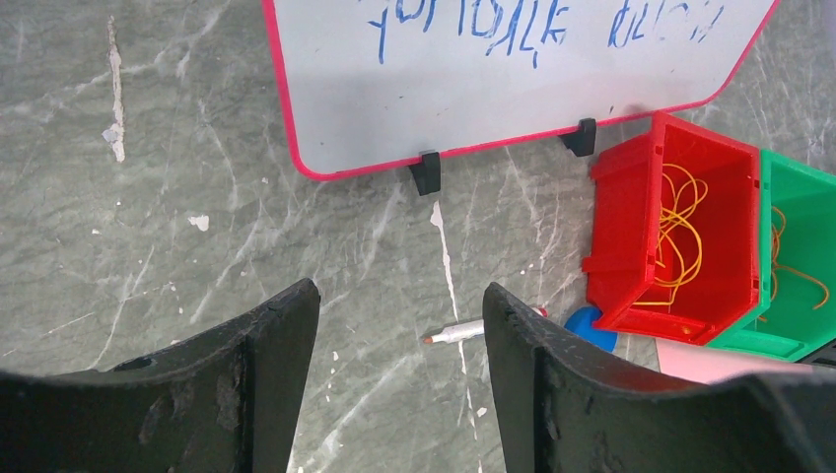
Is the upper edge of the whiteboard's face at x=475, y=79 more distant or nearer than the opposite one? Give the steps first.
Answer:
Normal (right, down, forward): (0.38, 0.67, -0.63)
Result: Nearer.
